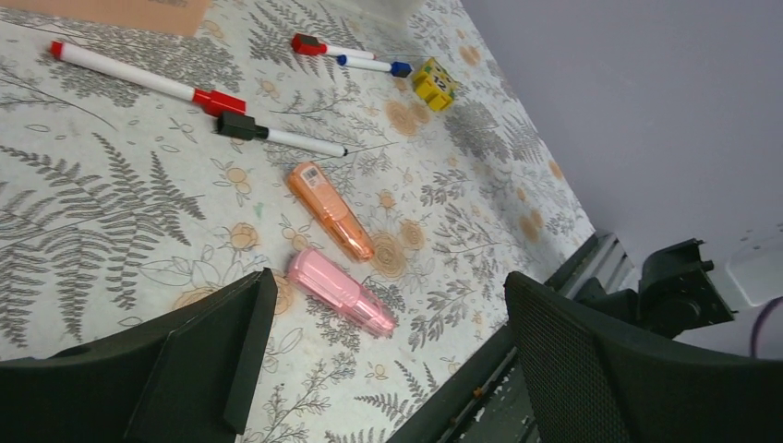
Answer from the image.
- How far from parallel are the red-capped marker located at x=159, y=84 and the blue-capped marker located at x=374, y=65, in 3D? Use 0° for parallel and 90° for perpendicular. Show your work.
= Ends: left x=50, y=46; right x=244, y=113
Axis, right to left (right, down, forward): x=-0.77, y=-0.17, z=-0.62
Other ends: right x=411, y=71; left x=336, y=59
Other axis, left to right: x=0.68, y=-0.17, z=0.71
Result: 21 deg
